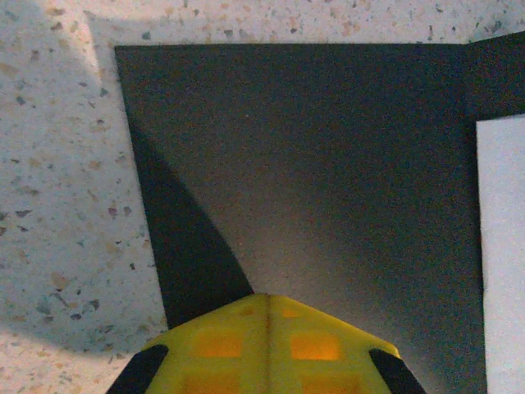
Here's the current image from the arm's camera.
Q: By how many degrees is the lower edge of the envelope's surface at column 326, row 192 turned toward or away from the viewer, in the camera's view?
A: 2° away from the viewer.
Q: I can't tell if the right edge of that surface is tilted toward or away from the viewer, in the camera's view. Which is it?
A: Away from the viewer.
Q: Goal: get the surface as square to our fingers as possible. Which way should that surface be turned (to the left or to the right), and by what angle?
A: Turn it 24° to the left.
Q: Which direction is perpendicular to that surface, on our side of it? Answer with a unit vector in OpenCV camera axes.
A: x=0.36, y=0.04, z=-0.93
